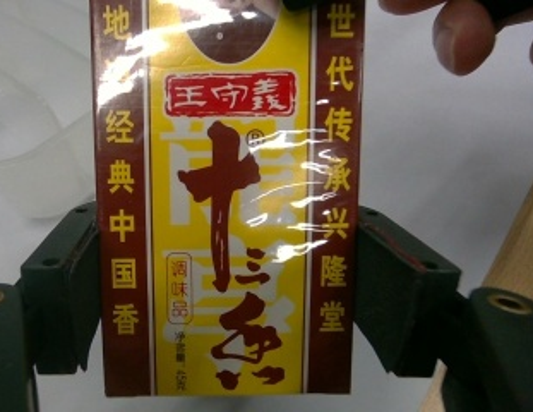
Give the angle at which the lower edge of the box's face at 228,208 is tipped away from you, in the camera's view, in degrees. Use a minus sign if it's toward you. 5
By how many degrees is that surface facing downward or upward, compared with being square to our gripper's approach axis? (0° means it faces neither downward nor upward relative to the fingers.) 13 degrees upward
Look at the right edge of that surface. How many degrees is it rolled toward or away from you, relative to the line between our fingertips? 1 degree toward me
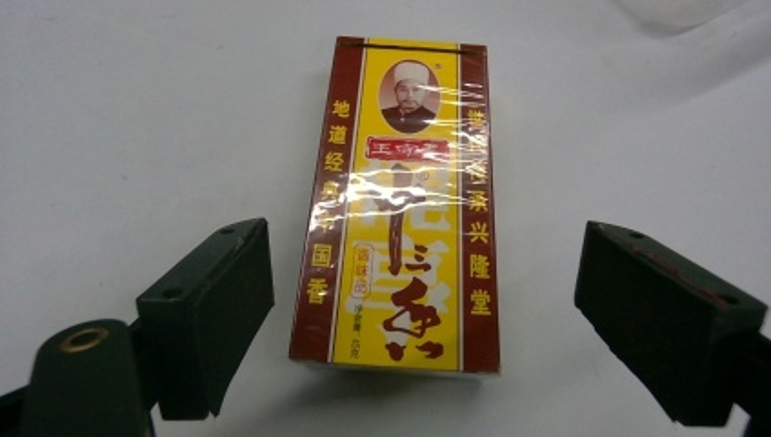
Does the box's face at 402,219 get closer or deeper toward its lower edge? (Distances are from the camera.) closer
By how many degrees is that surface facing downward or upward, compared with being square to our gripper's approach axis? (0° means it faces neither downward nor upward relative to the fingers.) 40 degrees upward
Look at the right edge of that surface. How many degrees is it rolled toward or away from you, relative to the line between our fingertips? 1 degree away from me
